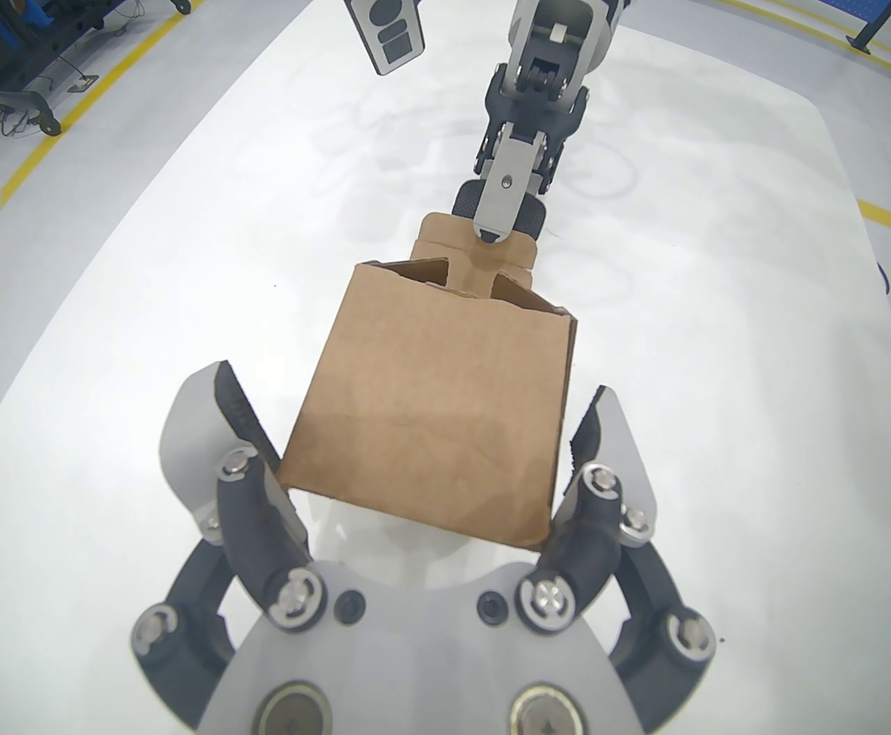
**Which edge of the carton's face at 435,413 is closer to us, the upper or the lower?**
the lower edge

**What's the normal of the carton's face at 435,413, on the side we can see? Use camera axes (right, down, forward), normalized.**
(0.11, -0.37, -0.92)

